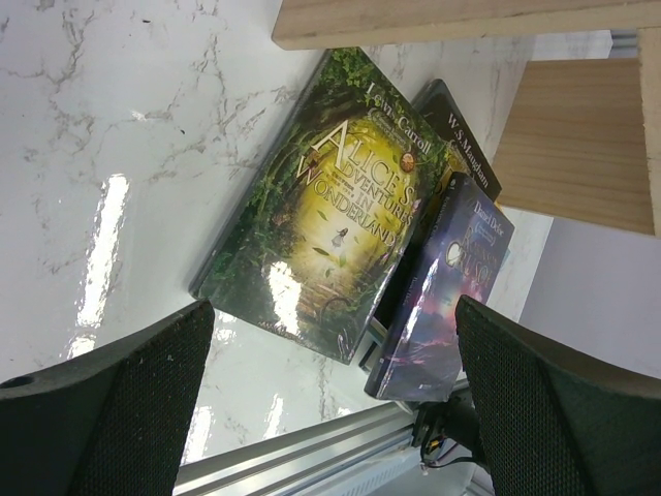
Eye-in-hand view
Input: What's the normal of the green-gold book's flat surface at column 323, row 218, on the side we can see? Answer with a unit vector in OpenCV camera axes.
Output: [0.56, 0.16, -0.81]
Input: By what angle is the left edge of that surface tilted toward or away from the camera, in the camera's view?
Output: toward by 33°
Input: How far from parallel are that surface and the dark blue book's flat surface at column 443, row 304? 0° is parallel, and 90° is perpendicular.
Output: 10°
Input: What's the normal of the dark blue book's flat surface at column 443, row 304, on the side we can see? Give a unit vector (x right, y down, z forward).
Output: [0.67, 0.24, -0.70]
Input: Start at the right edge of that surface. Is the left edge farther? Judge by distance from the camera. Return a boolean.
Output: false
